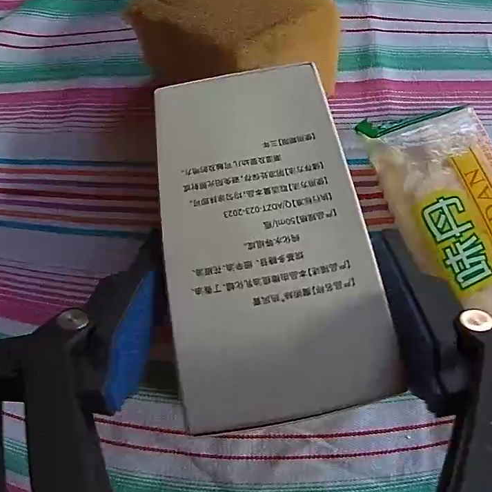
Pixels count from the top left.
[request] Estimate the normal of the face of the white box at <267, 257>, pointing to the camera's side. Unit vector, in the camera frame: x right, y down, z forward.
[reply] x=-0.08, y=-0.24, z=-0.97
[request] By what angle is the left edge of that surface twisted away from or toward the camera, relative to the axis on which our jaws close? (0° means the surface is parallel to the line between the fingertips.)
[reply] Away by 1 deg
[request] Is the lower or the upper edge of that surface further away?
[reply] Upper
